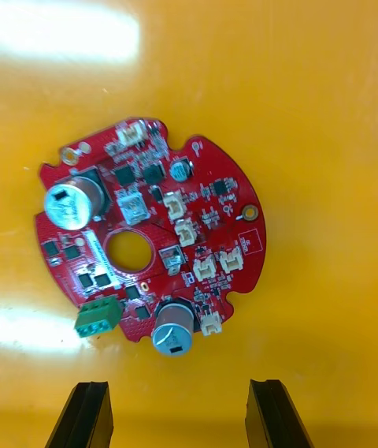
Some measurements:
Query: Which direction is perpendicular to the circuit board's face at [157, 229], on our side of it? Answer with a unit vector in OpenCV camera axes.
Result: (-0.04, 0.31, -0.95)
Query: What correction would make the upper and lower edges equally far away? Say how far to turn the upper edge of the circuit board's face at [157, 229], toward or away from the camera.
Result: Turn it away from the camera by 19 degrees
